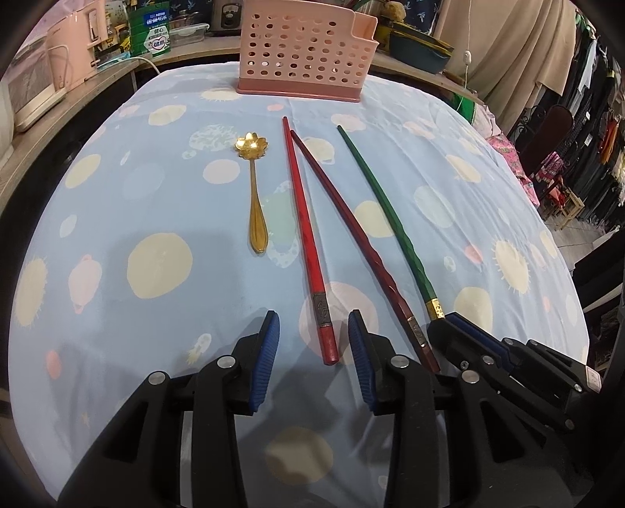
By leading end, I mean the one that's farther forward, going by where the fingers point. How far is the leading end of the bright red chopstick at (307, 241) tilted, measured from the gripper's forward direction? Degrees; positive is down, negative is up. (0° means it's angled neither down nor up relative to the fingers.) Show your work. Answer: Ends: upper (284, 116); lower (331, 365)
Axis, lower to upper (right, down, forward): (-0.17, -0.86, 0.48)
Fingers: (-0.01, -0.27, 0.96)
Result: -45
